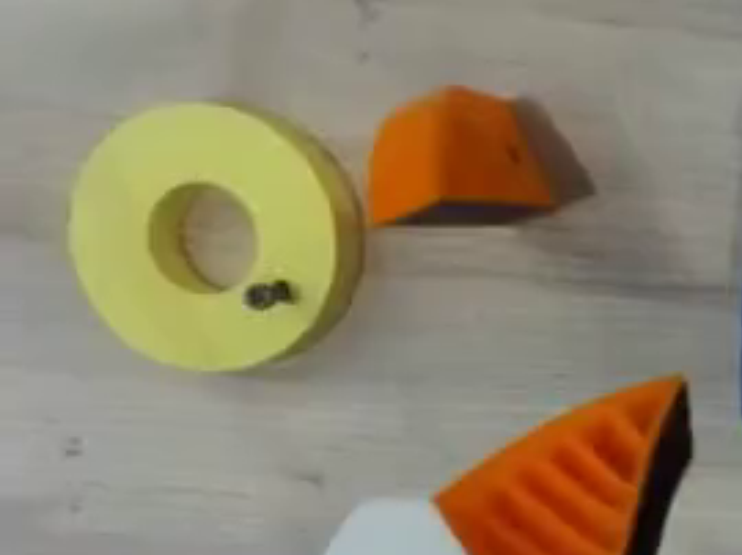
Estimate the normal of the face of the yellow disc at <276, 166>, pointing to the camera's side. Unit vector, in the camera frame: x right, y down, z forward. x=-0.46, y=0.08, z=-0.88
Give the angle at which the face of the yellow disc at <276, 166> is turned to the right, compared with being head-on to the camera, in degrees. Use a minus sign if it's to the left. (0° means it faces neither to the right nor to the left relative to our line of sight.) -32
